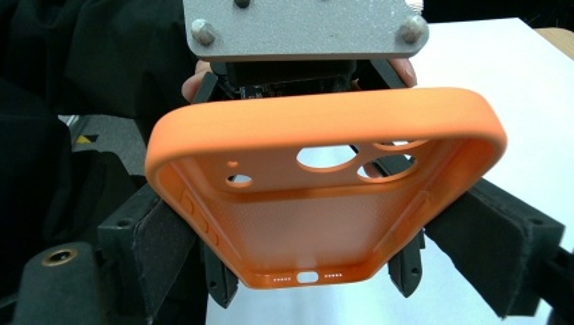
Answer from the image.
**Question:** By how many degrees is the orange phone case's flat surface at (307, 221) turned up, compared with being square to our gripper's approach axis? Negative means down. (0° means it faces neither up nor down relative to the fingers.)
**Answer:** -35

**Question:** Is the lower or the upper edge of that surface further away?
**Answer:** lower

